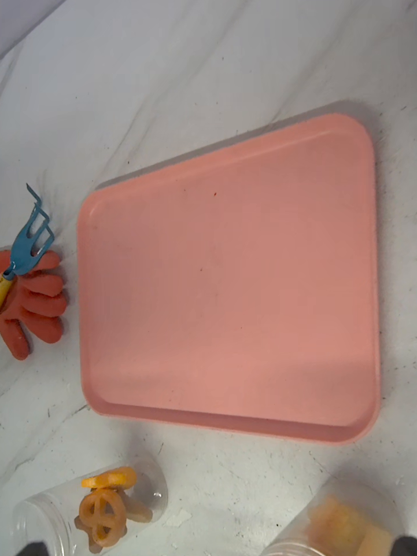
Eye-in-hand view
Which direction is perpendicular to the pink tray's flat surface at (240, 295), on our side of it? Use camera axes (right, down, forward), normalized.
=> x=-0.56, y=-0.09, z=-0.82
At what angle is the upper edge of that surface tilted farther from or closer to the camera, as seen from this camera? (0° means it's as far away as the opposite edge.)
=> 4° farther.
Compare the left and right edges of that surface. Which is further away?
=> Left.
